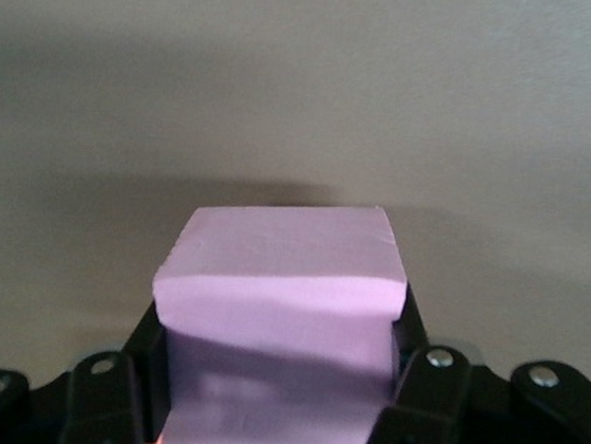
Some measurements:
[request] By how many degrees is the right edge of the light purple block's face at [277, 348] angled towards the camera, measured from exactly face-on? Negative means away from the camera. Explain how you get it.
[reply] Normal (right, down, forward): [0.01, 0.27, -0.96]
Result: 1
